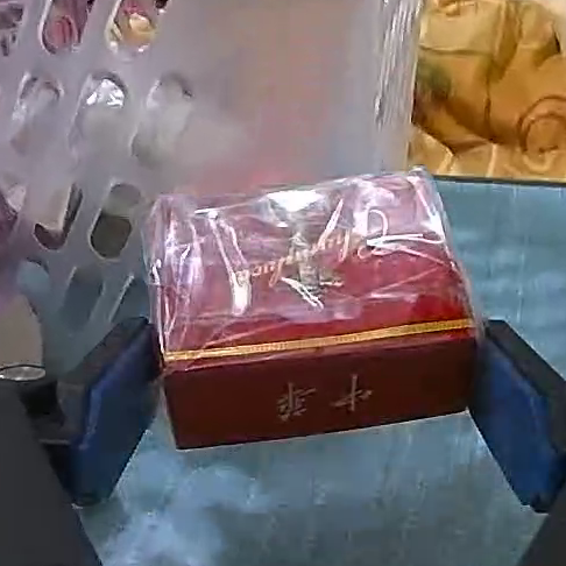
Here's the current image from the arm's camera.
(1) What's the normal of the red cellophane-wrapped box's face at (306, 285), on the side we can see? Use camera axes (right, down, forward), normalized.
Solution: (-0.13, -0.73, -0.67)
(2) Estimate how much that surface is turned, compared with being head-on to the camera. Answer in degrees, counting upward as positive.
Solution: 47
